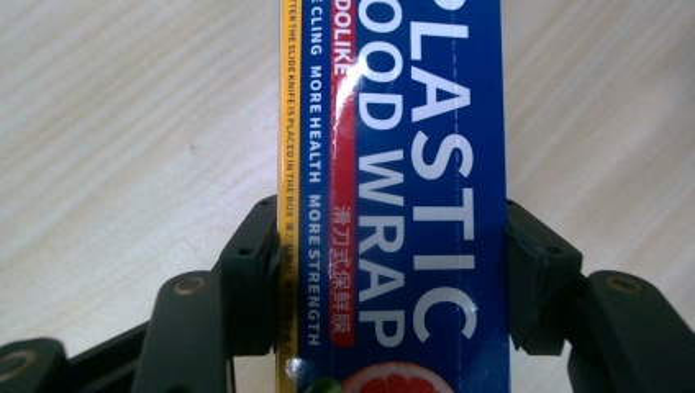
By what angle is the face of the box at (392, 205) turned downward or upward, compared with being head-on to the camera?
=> Up by 5 degrees.
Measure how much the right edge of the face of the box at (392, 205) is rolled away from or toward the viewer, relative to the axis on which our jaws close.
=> Away by 3 degrees.
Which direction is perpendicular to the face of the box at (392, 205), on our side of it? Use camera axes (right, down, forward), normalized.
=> (0.04, -0.11, -0.99)
